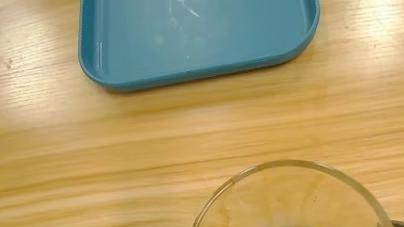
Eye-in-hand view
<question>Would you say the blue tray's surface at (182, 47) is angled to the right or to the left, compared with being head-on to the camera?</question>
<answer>Left.</answer>
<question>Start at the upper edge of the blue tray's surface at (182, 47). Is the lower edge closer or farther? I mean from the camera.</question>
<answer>Closer.</answer>
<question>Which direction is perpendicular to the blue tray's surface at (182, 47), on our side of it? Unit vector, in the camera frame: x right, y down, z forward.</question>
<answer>x=-0.29, y=-0.56, z=-0.77</answer>
